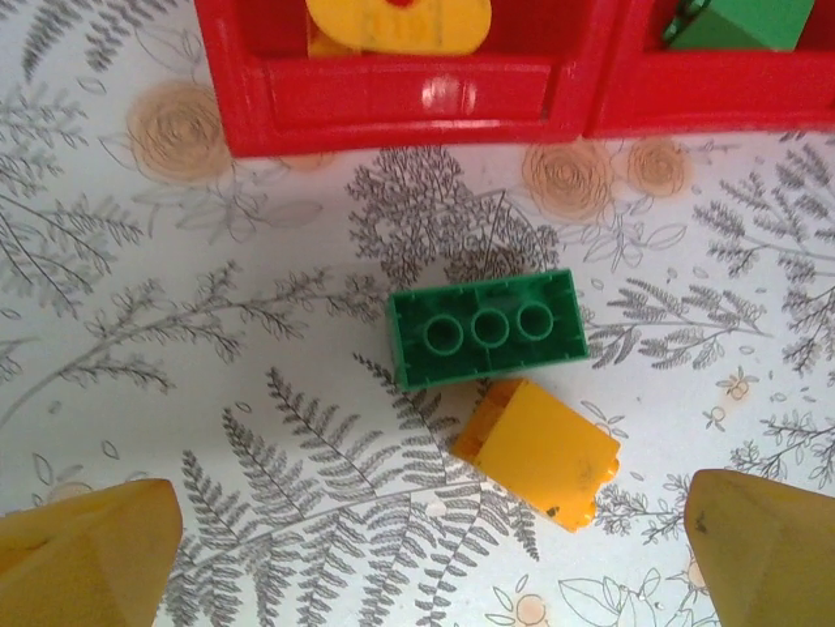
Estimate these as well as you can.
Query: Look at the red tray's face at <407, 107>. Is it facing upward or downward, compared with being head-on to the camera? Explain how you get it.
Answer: Normal (right, down, forward): (0.23, 0.57, -0.79)
Result: Downward
